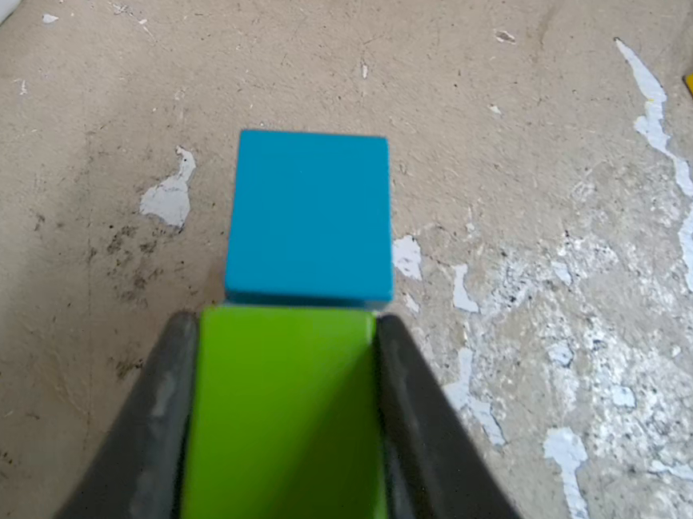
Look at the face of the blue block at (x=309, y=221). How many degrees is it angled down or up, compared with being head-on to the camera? Up by 16 deg.
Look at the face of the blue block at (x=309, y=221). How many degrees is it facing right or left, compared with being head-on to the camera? Right by 2 deg.
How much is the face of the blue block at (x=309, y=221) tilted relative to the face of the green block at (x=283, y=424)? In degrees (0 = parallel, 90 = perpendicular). 3 deg.
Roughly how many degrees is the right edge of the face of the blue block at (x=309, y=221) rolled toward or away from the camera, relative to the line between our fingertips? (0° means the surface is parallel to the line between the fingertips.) Toward the camera by 1 deg.
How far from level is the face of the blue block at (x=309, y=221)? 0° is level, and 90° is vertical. 1 deg.
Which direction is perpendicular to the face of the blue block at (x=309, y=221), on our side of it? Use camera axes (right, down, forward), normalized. [0.10, -0.21, -0.97]
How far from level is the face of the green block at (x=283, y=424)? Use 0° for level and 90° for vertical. 3 deg.
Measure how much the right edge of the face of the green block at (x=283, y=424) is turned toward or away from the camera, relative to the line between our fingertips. 0 deg.
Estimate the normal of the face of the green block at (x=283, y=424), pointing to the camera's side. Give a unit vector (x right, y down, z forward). [0.12, -0.16, -0.98]
